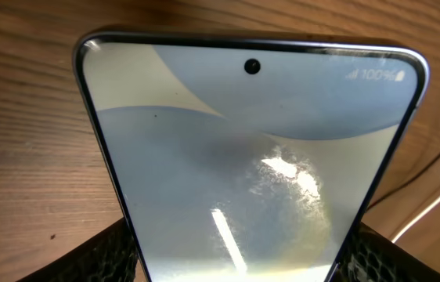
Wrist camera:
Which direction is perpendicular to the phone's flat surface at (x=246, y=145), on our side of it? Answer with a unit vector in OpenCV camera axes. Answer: [-0.08, 0.54, -0.84]
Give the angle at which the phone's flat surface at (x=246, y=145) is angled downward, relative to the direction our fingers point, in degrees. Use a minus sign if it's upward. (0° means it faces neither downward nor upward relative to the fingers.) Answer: 6
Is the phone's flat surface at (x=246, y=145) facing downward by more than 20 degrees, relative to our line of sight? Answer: Yes.
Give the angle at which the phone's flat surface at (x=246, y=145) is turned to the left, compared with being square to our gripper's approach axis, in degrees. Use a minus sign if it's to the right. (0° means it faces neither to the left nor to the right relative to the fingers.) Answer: 0
